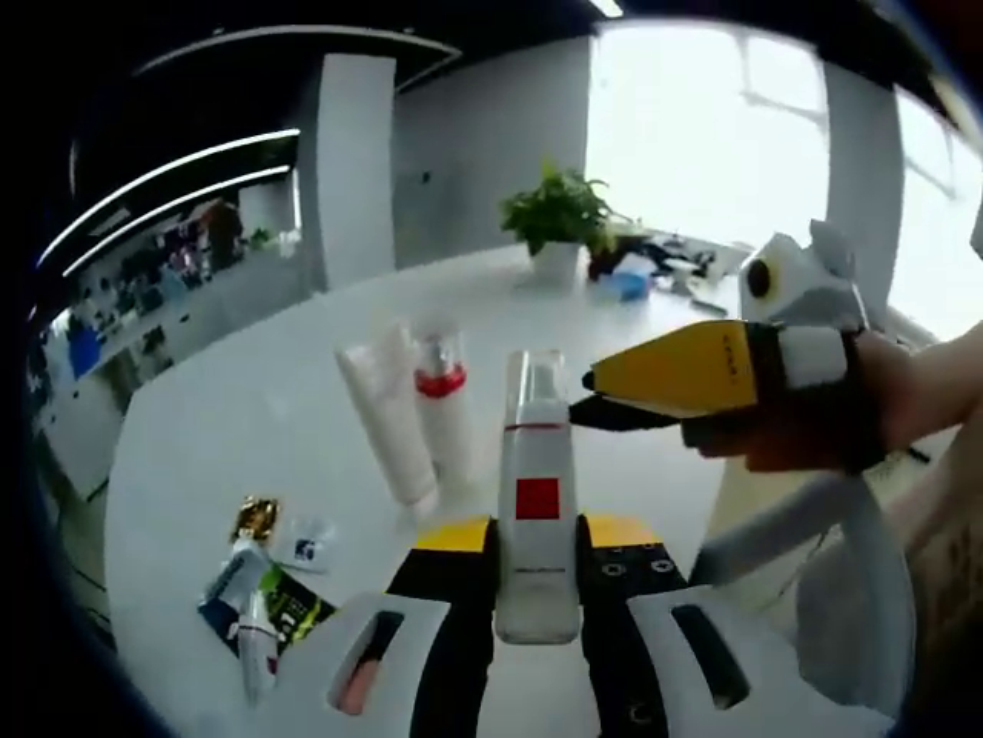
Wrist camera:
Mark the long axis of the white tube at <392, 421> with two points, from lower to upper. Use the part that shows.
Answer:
<422, 508> and <369, 332>
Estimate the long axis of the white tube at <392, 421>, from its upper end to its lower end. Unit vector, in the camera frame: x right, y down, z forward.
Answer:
(0.08, 0.89, 0.45)
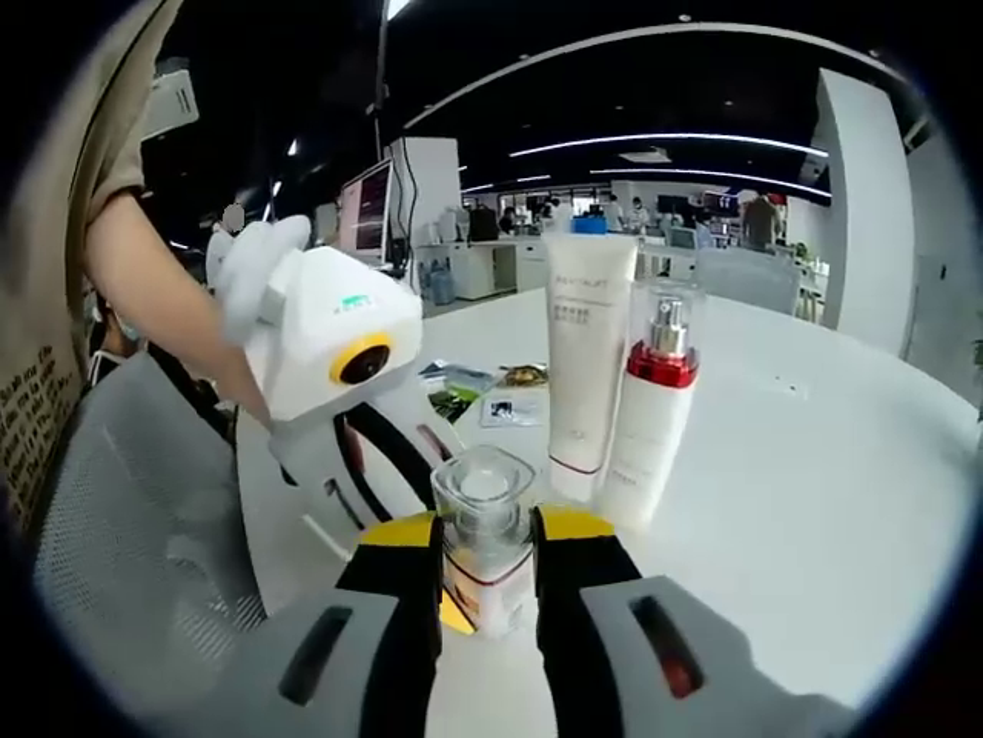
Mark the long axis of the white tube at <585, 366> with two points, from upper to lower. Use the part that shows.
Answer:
<587, 231> and <572, 501>
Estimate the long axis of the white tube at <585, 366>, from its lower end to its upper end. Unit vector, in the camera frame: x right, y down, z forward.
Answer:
(-0.05, -0.93, -0.35)
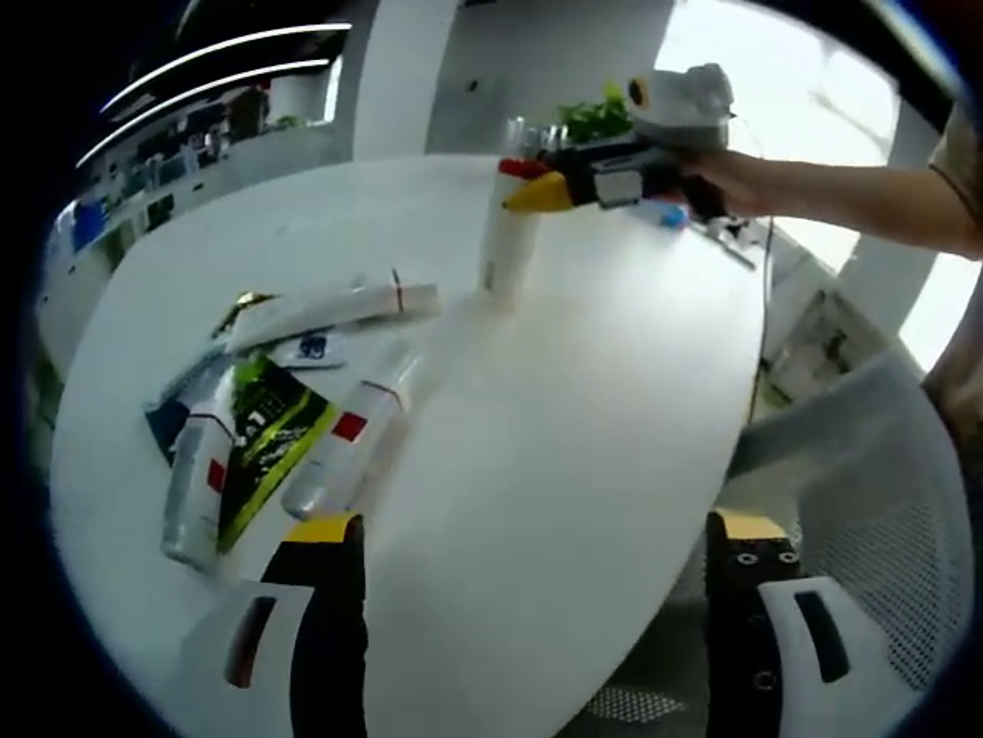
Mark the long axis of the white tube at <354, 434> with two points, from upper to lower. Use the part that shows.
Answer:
<416, 349> and <300, 522>
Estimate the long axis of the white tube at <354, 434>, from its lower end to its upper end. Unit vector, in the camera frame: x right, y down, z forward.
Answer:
(0.31, -0.63, 0.71)
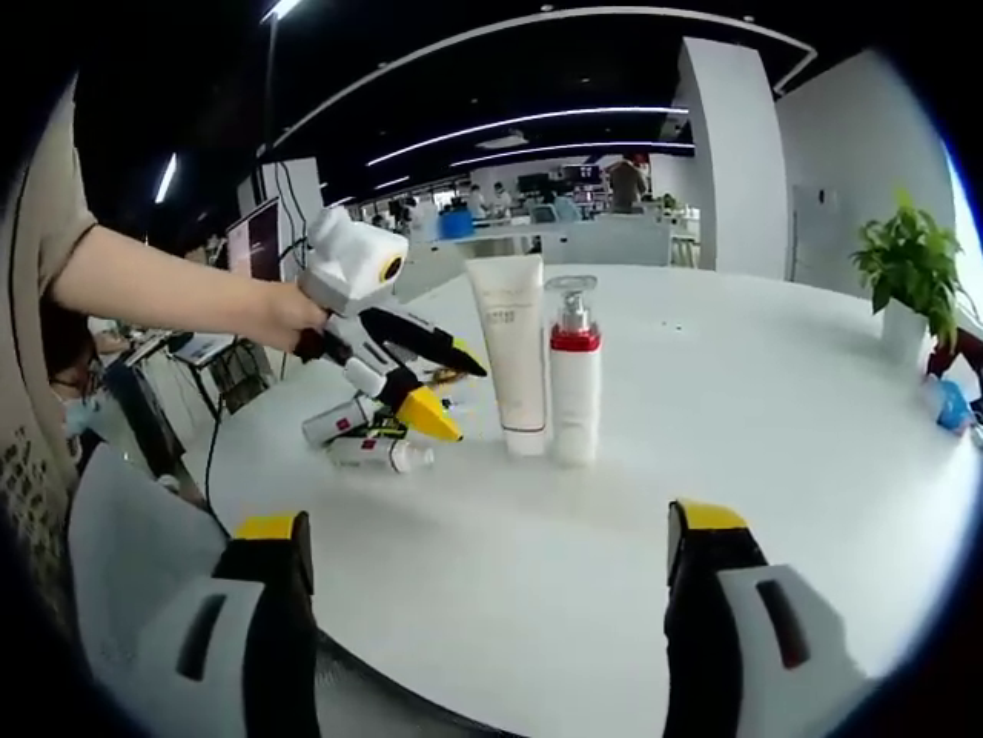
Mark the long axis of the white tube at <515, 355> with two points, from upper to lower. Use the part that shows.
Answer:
<503, 256> and <525, 456>
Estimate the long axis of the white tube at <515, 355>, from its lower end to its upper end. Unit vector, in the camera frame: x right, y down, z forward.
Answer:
(-0.13, -0.90, -0.41)
